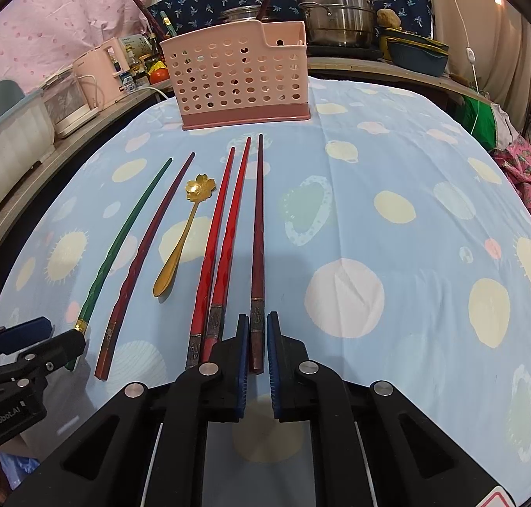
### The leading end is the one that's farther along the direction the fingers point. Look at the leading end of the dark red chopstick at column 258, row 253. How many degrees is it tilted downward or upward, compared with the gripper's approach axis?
up by 40 deg

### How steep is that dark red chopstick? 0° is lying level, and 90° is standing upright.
0 deg

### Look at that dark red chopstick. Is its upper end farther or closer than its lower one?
farther

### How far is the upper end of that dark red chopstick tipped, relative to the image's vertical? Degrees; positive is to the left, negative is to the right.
-1

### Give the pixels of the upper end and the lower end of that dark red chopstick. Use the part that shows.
column 260, row 133 and column 256, row 373

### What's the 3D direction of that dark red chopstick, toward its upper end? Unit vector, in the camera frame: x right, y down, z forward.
[0.00, -0.80, 0.60]

